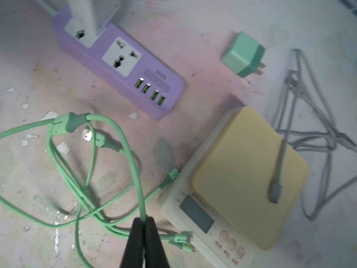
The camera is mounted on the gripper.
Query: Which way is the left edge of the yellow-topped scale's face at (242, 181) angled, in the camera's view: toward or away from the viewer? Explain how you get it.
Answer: Normal (right, down, forward): (0.38, -0.13, -0.91)
Result: toward
